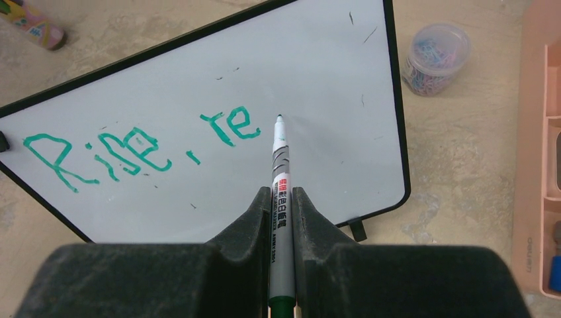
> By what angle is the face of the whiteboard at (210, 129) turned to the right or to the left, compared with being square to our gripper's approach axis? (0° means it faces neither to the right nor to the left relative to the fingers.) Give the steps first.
Normal (right, down, forward): [0.10, 0.53, -0.84]
Fingers: [0.01, -0.77, 0.64]
Result: 7° right.
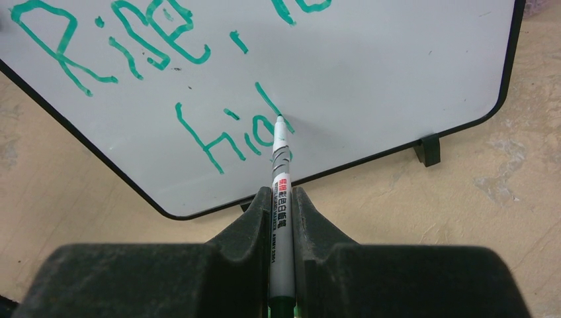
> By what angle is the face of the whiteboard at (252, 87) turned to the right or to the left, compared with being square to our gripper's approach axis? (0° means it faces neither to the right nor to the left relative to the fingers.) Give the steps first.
Normal (right, down, forward): [0.09, 0.66, -0.75]
Fingers: [0.01, -0.77, 0.64]
Result: 6° right.
